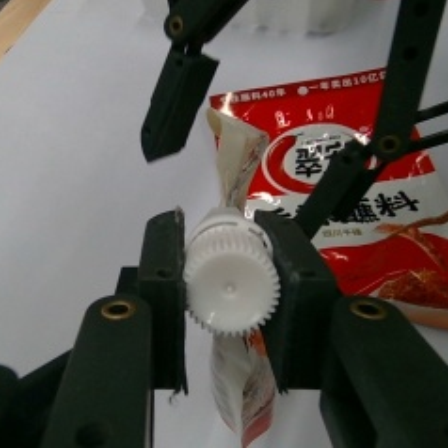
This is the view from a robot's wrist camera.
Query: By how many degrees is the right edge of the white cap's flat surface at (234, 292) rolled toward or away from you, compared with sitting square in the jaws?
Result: 5 deg toward
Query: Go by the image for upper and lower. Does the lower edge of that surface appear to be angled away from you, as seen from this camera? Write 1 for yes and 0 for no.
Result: 1
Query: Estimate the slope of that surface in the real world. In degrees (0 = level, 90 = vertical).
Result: 35 deg
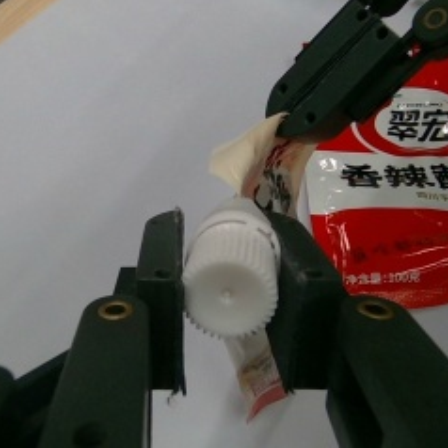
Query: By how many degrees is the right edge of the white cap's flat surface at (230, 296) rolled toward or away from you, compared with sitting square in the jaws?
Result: 5 deg toward
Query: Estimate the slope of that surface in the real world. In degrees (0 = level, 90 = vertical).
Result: 44 deg
